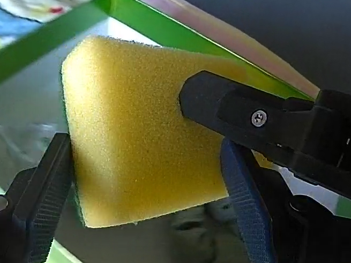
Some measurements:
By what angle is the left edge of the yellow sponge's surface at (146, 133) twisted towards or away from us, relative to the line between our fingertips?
31 degrees towards

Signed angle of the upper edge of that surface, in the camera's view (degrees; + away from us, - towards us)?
1

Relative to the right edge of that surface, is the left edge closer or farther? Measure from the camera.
closer

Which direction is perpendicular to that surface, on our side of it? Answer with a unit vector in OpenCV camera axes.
(0.59, -0.03, -0.81)

